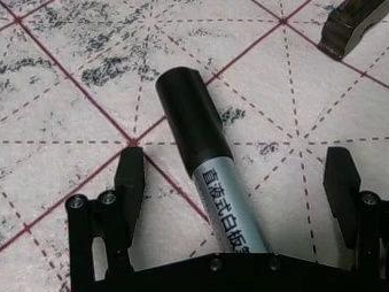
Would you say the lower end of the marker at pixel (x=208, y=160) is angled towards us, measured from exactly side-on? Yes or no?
yes

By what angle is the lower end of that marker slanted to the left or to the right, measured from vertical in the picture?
22 degrees right

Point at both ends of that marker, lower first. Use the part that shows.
(x=249, y=261) and (x=172, y=69)

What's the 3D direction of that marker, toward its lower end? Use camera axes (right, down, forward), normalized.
(0.34, 0.83, -0.44)

